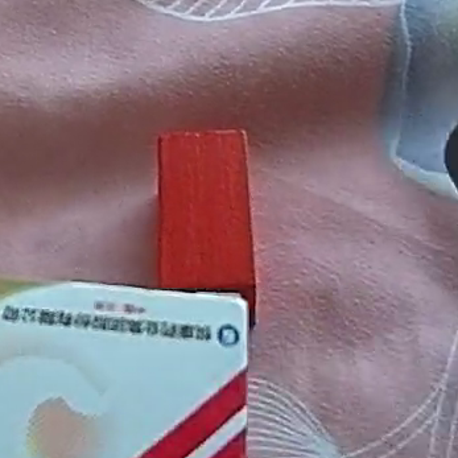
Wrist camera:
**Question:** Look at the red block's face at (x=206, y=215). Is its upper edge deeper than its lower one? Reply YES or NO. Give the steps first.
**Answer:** Normal (right, down, forward): x=-0.04, y=-0.51, z=-0.86
Result: YES

